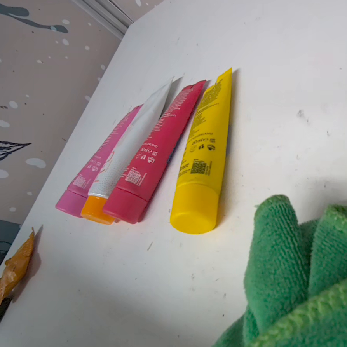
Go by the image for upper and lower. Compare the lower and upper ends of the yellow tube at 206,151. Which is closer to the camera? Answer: The lower end
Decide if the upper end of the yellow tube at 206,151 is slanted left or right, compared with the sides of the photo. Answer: Right
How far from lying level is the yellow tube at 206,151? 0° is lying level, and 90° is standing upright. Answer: 9°
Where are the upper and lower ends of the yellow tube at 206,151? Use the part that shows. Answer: 225,65 and 187,233
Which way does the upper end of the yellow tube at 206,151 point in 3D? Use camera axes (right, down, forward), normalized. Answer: [0.24, -0.81, 0.54]
